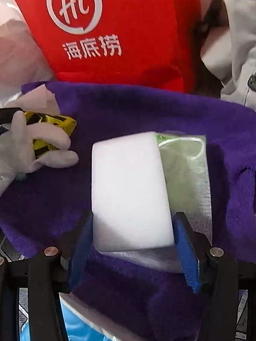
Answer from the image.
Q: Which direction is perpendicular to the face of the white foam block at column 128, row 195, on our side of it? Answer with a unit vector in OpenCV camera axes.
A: (-0.28, -0.35, -0.89)
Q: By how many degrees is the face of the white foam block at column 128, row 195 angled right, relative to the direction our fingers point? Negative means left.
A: -18
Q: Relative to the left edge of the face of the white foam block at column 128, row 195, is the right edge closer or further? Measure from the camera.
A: closer
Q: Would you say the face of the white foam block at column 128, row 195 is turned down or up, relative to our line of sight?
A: up
